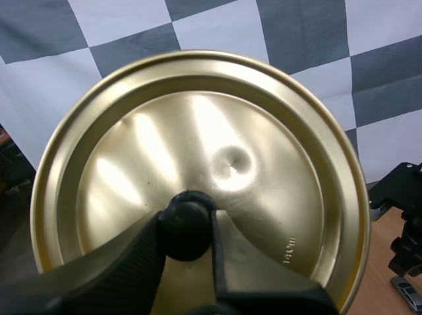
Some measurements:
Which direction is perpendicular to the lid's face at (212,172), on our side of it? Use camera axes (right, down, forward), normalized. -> [-0.08, -0.06, -1.00]
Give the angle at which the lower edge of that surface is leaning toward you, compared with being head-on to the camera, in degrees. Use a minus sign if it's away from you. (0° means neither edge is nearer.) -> 0
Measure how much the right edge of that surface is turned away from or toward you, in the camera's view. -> 4 degrees toward.
